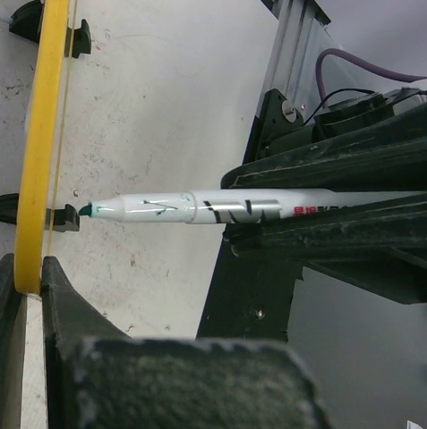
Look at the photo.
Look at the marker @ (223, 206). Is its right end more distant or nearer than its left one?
More distant.
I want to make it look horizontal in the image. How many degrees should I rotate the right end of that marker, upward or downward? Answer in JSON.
{"turn": "down", "degrees": 3}
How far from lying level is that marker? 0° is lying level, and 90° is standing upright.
19 degrees.
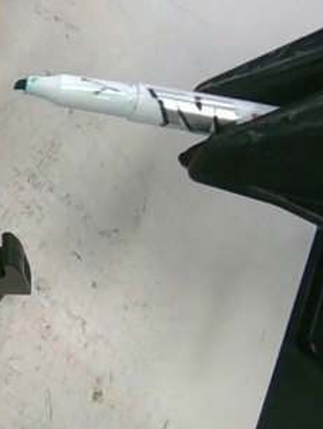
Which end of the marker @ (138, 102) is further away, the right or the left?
Right.
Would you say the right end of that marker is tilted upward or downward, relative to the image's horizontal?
Down.
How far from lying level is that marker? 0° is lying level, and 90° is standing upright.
22 degrees.
